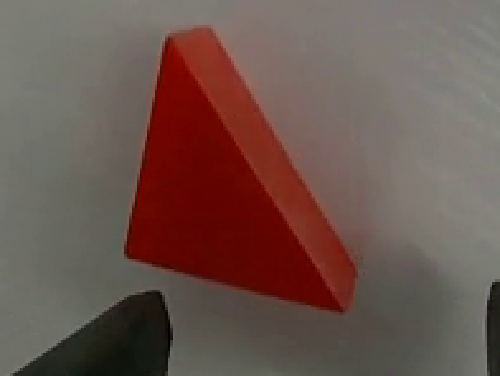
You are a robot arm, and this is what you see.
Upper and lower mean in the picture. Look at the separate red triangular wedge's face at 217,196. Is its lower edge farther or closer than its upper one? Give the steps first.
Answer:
Normal (right, down, forward): (-0.18, 0.21, -0.96)
Result: Farther.
